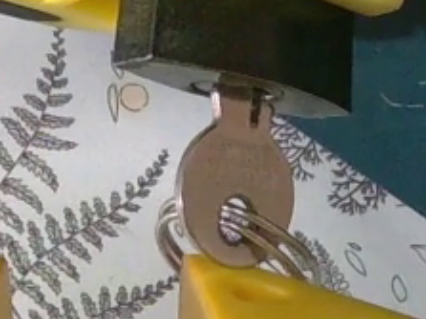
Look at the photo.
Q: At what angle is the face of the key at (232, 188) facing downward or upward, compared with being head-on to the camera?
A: 11 degrees downward
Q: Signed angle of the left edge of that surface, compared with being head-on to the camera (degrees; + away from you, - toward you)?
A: -34
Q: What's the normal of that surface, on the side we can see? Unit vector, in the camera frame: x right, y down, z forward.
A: x=0.54, y=0.13, z=-0.83
